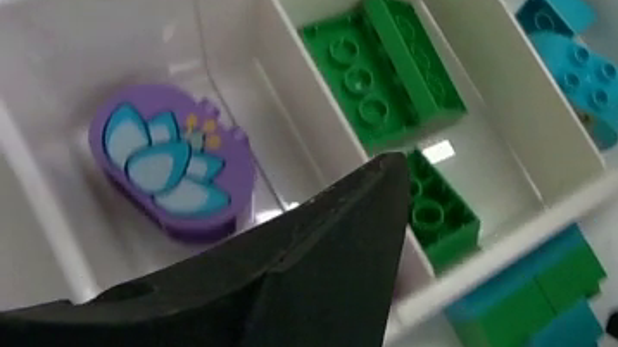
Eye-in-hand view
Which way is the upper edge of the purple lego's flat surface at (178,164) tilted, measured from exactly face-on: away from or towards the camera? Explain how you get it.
Normal (right, down, forward): [0.10, -0.28, -0.96]
Result: away from the camera
